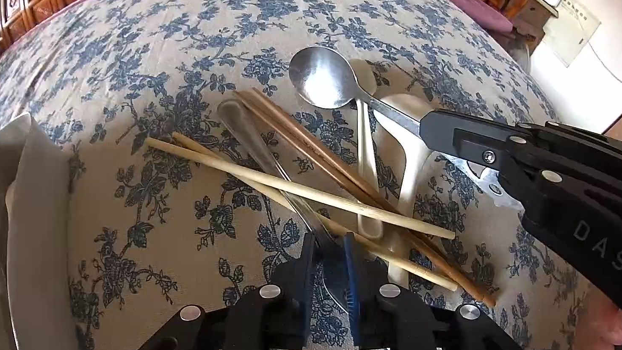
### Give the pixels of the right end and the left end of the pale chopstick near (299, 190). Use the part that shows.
(454, 235) and (146, 139)

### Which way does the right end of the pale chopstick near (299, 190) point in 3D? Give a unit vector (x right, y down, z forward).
x=0.95, y=0.29, z=-0.11

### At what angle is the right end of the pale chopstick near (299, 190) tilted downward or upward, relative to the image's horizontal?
17 degrees down

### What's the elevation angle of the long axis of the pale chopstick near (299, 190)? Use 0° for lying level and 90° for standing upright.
3 degrees

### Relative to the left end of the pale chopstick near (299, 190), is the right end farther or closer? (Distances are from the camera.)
closer

